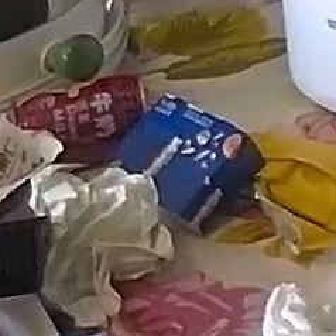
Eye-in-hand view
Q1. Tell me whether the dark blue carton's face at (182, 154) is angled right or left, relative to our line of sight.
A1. left

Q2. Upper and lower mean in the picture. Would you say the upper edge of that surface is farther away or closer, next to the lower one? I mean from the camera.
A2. farther away

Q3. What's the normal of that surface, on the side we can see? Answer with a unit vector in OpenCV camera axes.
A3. (-0.53, -0.61, -0.59)

